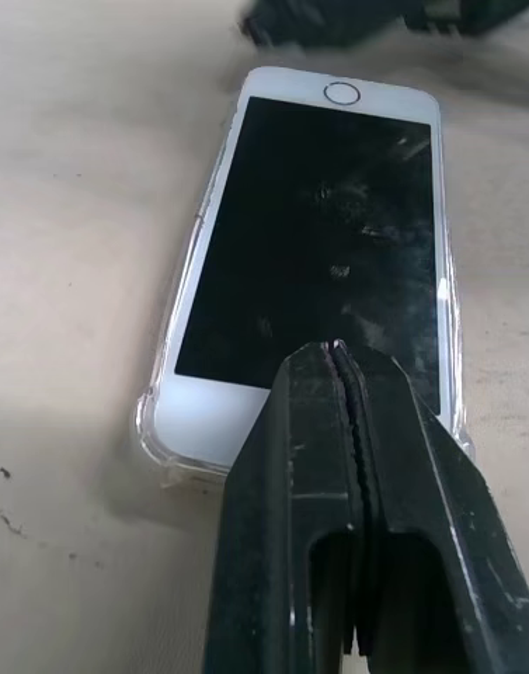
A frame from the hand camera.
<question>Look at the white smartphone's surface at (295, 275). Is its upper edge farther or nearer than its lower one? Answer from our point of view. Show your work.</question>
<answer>Normal (right, down, forward): x=0.06, y=-0.59, z=-0.80
Result: farther</answer>
